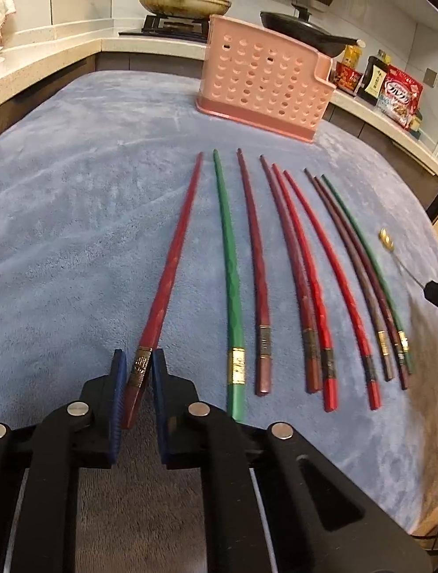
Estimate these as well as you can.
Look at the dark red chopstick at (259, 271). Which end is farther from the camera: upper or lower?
The upper end
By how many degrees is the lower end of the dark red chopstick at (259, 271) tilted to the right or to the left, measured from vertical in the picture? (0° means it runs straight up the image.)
5 degrees to the right
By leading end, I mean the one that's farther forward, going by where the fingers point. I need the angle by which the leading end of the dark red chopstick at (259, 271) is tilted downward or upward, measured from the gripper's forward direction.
43 degrees upward
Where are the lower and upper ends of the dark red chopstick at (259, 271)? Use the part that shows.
(262, 395) and (239, 148)
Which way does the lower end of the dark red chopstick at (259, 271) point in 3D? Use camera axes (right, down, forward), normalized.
x=-0.02, y=0.83, z=-0.55
